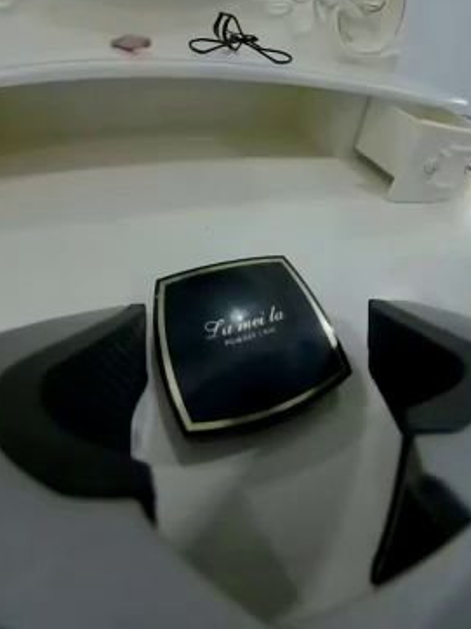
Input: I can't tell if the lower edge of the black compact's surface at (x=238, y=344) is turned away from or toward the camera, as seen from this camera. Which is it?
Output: Toward the camera.
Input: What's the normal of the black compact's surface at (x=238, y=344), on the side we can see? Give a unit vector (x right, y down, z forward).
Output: (0.06, -0.37, -0.93)
